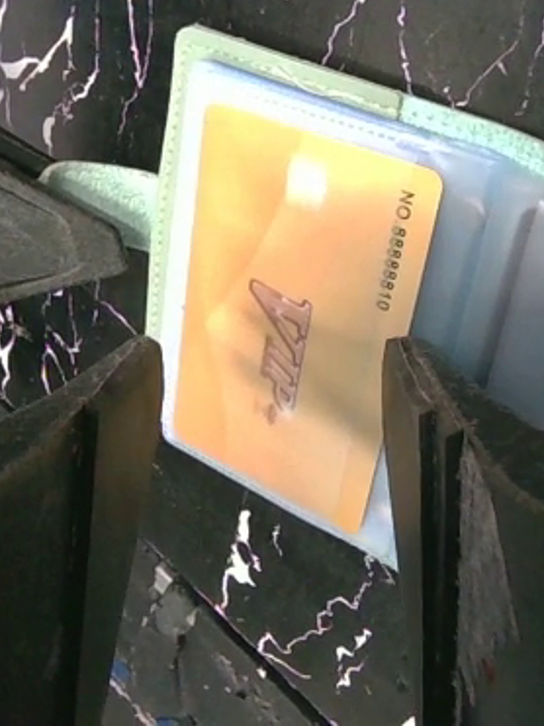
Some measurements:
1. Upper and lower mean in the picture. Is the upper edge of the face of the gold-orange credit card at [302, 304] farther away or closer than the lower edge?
Closer.
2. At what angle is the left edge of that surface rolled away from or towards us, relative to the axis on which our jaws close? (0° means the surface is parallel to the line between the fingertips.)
Away from us by 36 degrees.
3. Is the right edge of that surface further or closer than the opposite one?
Closer.
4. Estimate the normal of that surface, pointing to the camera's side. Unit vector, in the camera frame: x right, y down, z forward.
x=-0.61, y=0.33, z=-0.72
